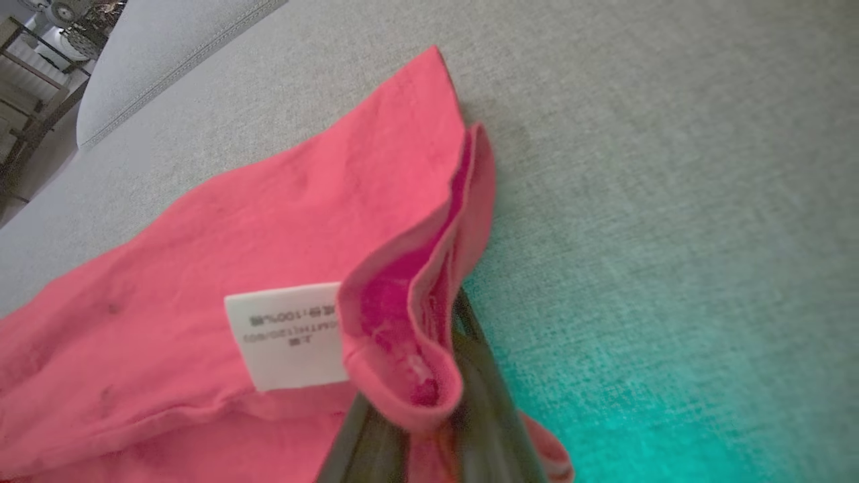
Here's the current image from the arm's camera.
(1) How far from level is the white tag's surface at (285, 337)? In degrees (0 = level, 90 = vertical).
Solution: 54 deg
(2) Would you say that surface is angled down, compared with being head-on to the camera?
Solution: Yep
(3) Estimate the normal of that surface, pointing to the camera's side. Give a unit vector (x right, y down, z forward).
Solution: (0.18, 0.32, -0.93)
